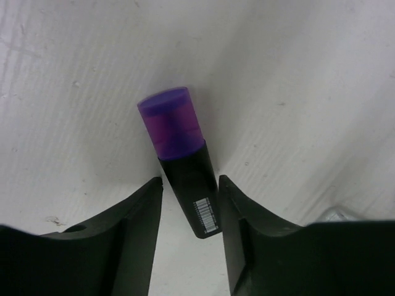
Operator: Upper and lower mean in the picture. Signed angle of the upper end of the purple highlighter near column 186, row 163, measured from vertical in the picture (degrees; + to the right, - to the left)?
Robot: -18
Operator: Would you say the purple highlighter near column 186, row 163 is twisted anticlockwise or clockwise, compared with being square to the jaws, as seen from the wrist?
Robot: Anticlockwise.
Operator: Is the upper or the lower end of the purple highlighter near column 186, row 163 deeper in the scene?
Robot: Lower.
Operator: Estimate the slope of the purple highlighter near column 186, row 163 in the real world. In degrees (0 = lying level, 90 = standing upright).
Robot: 2 degrees.
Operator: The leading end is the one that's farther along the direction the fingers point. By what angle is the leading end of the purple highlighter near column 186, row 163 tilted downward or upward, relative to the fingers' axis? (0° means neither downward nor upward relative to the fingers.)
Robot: 70 degrees up.
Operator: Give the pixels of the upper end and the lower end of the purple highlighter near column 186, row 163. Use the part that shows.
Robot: column 162, row 91 and column 210, row 236
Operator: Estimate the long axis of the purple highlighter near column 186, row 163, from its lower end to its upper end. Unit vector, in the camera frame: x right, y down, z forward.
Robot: (-0.25, -0.84, -0.48)
